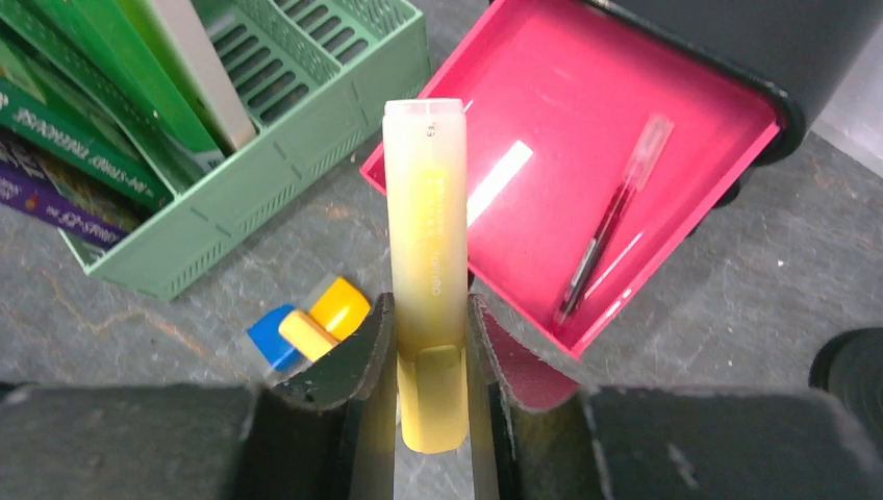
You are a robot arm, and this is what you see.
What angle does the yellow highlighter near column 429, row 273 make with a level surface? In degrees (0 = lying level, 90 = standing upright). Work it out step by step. Ends: upper column 425, row 99; lower column 434, row 453
Axis, lower to upper (right, down, forward): [-0.01, -0.96, -0.28]
Up: [-0.08, -0.32, -0.94]
Result: 35 degrees
